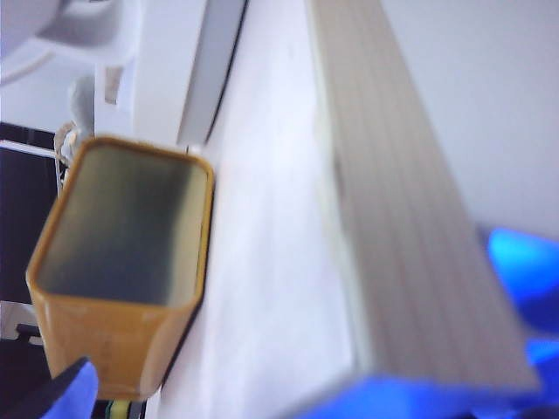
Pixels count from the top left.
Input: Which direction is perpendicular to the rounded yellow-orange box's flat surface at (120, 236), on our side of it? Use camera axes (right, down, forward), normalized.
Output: x=0.35, y=-0.58, z=-0.73
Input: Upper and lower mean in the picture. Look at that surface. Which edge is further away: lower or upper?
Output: the upper edge
